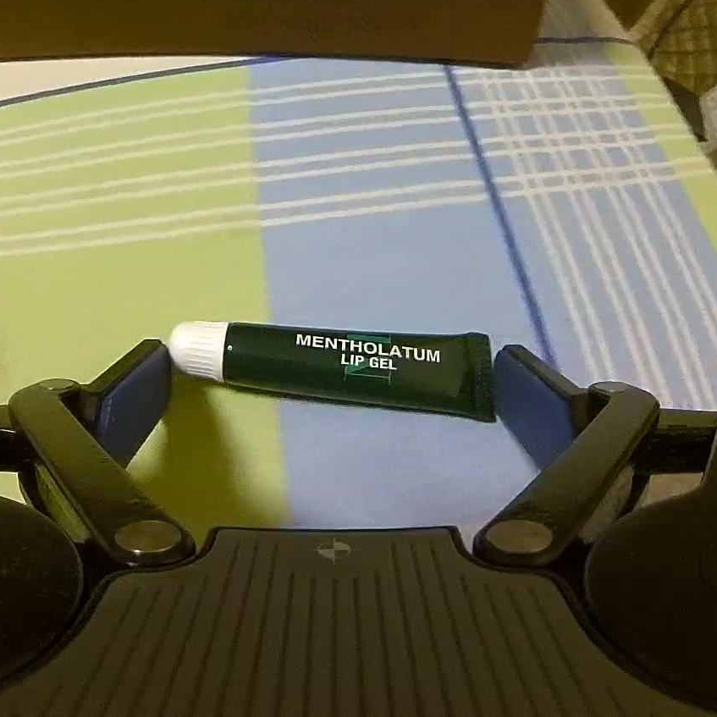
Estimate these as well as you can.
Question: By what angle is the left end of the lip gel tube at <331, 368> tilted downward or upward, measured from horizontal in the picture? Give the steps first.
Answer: Ends: left <165, 348>; right <498, 380>
Result: 5° up.

